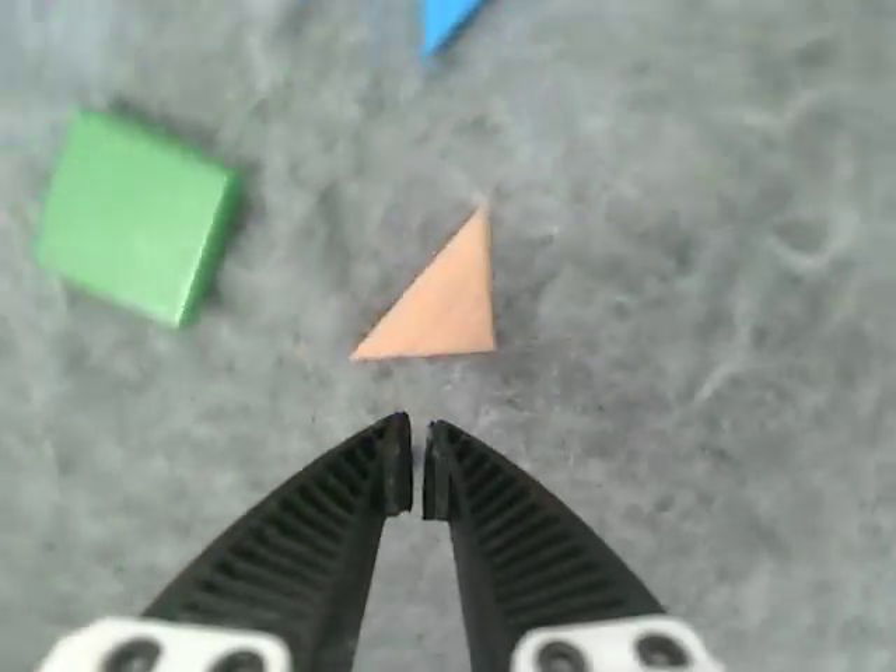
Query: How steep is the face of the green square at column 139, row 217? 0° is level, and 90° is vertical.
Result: 5°
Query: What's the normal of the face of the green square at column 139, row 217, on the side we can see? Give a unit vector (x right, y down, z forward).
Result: [-0.01, 0.24, -0.97]
